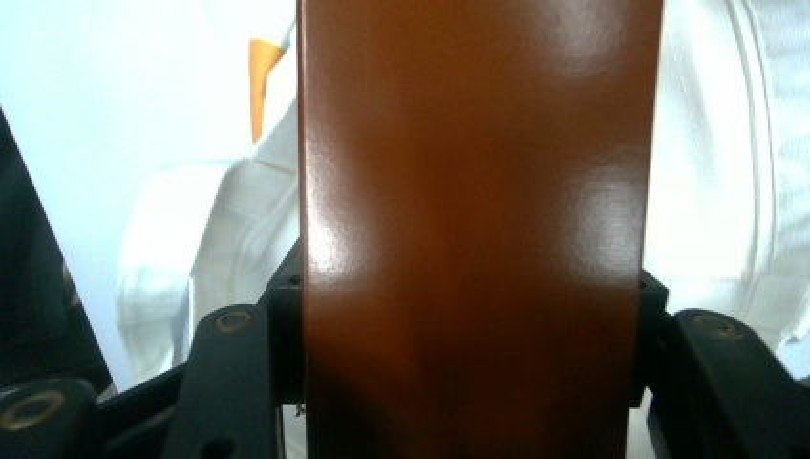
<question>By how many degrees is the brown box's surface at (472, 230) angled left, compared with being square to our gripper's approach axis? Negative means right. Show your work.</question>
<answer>Normal (right, down, forward): (-0.02, 0.12, -0.99)
Fingers: (-0.01, -0.31, 0.95)
Result: 2</answer>
